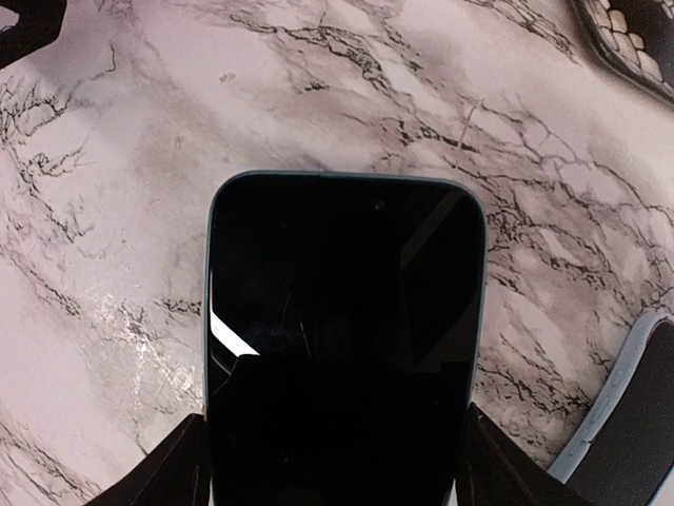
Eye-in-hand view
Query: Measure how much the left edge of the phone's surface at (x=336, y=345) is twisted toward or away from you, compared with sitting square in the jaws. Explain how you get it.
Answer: Normal (right, down, forward): [0.01, -0.03, -1.00]
Line between the fingertips: [1.00, -0.01, 0.02]
Result: away from me by 1 deg
